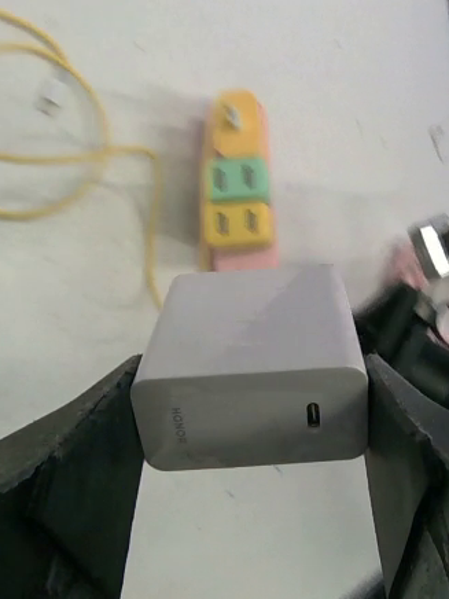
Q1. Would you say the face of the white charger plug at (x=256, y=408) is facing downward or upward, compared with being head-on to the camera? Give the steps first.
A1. Normal (right, down, forward): x=-0.08, y=0.44, z=-0.89
Result: downward

